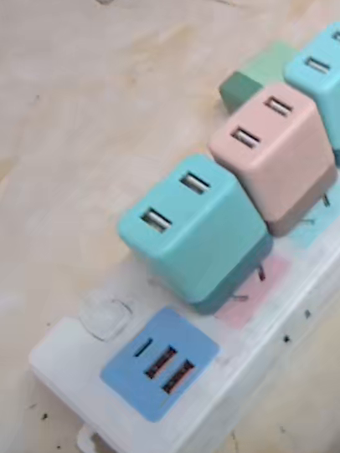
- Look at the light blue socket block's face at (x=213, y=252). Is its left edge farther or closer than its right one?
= Closer.
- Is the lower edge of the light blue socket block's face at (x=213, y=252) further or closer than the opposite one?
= Further.
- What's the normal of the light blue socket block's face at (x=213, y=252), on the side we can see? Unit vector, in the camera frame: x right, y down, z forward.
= x=0.58, y=0.44, z=-0.69
